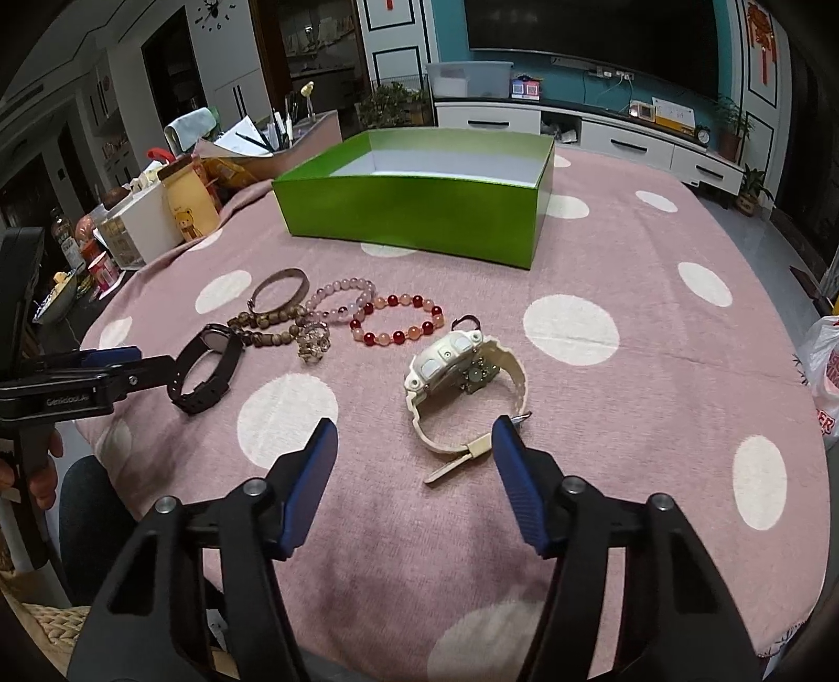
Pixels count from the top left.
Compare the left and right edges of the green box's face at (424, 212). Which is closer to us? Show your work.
Normal (right, down, forward): x=-0.41, y=0.72, z=-0.56
Result: Right

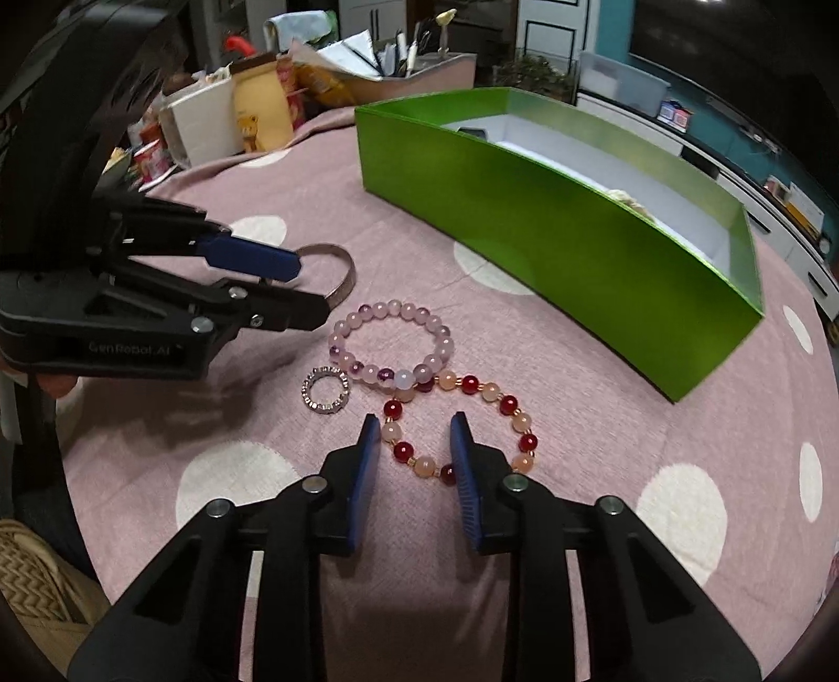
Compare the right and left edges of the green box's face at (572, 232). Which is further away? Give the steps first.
Normal (right, down, forward): x=-0.73, y=0.56, z=-0.38
Result: Left

